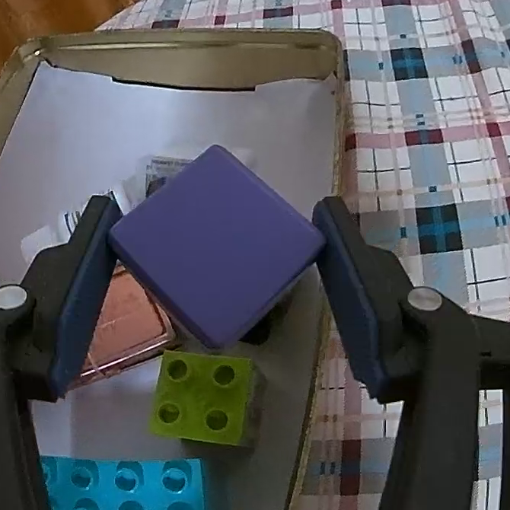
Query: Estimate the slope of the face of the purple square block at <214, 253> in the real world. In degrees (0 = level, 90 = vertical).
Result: 15 deg.
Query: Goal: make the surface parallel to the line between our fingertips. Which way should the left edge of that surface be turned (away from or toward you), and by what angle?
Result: Turn it 1 deg toward me.
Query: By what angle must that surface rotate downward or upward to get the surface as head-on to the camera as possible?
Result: Turn it 16 deg down.
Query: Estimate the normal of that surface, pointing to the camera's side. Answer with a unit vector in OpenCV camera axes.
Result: (0.07, -0.28, -0.96)
